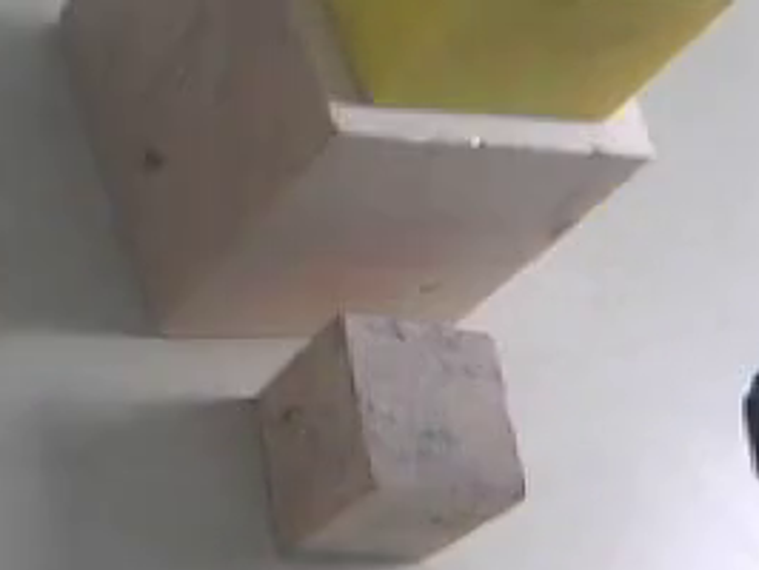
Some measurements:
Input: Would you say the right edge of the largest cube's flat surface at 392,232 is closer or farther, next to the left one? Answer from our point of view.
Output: Farther.
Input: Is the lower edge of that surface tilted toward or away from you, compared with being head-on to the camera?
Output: Away from me.
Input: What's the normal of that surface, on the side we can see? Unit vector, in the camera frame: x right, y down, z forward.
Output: (0.28, 0.88, -0.39)
